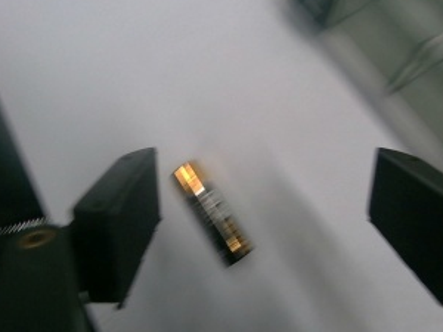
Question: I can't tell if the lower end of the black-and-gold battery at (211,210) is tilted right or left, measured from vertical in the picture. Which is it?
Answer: Right

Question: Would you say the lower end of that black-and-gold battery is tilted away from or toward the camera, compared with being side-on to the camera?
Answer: Toward

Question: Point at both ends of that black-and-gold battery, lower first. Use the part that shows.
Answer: (242,257) and (182,165)

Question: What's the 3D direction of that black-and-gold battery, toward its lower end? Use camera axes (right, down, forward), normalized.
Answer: [0.55, 0.80, -0.24]

